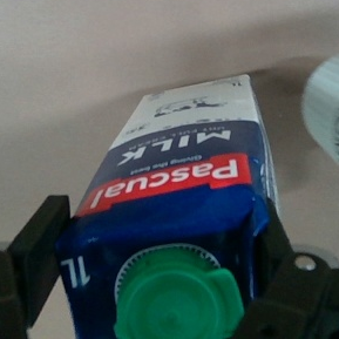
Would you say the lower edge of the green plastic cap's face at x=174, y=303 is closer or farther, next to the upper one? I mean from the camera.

Farther.

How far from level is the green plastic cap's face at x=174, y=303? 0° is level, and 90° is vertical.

11°.

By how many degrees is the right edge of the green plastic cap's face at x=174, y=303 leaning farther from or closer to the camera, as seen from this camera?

5° closer to the camera.

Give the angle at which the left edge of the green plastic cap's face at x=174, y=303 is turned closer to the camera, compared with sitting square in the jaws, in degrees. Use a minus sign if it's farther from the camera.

-3

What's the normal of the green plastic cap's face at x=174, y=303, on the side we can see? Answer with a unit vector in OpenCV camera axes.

(-0.09, 0.20, -0.98)

